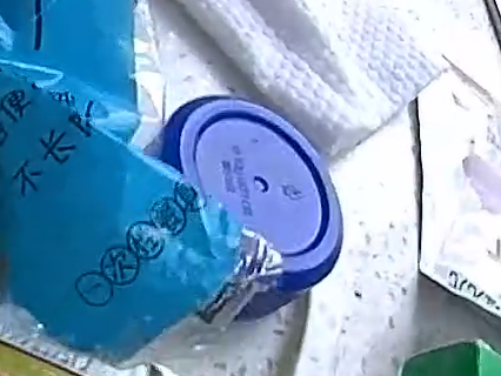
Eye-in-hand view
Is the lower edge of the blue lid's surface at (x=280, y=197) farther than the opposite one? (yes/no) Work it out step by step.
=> Normal (right, down, forward): [0.46, -0.51, -0.73]
Result: No
